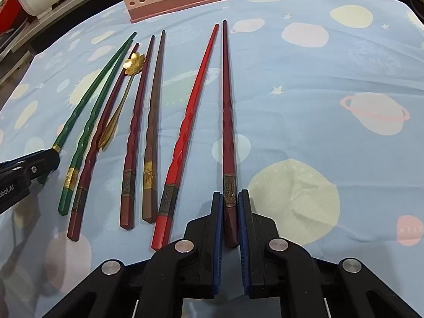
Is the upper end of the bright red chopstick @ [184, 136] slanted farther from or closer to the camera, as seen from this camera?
Farther.
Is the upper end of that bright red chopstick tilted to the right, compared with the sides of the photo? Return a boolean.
True
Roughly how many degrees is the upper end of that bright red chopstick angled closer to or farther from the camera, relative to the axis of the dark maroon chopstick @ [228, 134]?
3 deg closer.
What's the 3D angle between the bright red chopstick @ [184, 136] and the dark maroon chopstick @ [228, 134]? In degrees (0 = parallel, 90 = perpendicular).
7 deg.
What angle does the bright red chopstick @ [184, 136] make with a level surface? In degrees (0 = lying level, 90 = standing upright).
1 deg.
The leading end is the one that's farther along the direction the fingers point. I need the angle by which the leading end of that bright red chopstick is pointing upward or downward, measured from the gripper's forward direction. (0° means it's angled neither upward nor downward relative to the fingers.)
39 deg up.
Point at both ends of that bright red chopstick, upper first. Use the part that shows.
[217, 24] and [158, 251]
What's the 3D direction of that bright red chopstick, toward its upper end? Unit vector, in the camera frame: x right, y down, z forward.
[0.14, -0.84, 0.52]
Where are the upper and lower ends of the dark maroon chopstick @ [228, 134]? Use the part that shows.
[225, 20] and [231, 247]
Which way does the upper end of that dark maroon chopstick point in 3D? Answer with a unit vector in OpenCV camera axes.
[0.02, -0.83, 0.55]
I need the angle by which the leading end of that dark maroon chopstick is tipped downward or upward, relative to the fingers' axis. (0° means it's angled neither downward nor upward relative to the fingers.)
37 deg up.
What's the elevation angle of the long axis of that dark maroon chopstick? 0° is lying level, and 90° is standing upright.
1 deg.
